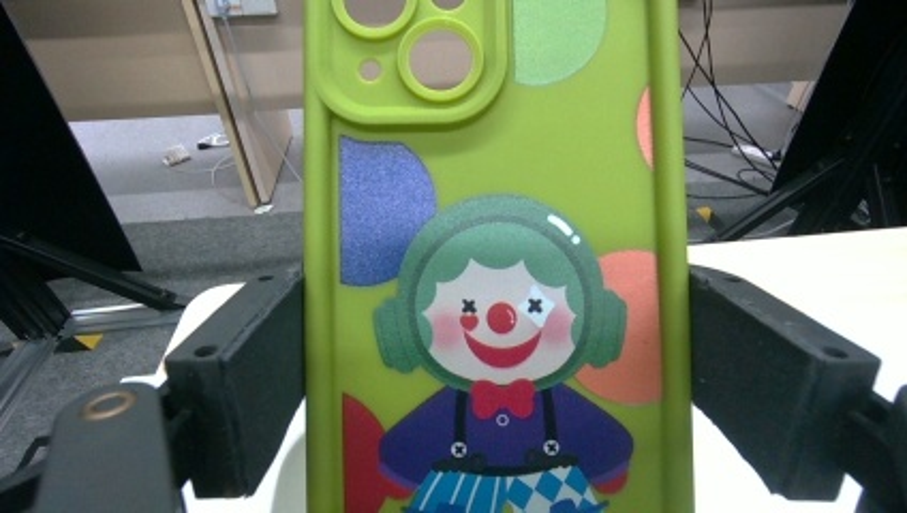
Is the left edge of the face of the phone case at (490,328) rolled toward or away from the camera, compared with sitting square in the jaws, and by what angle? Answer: toward the camera by 1°
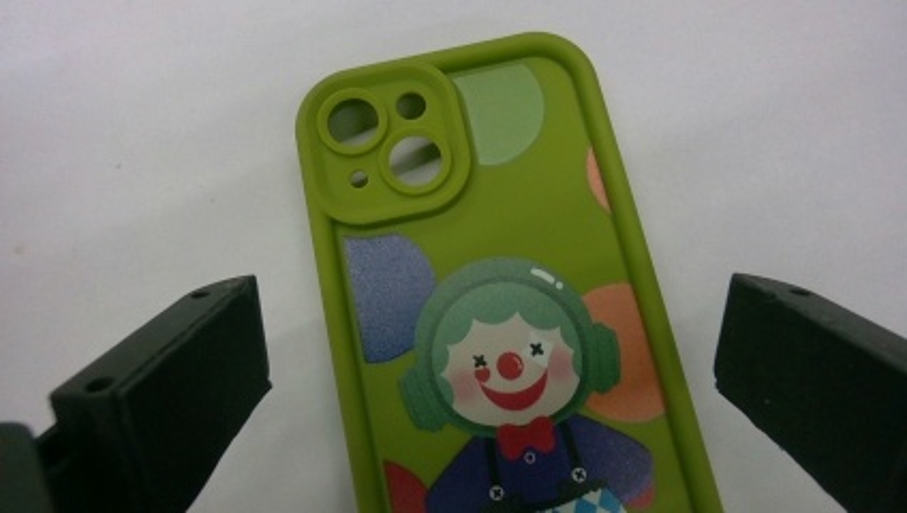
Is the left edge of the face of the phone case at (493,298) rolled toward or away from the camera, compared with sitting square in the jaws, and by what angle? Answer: away from the camera by 1°
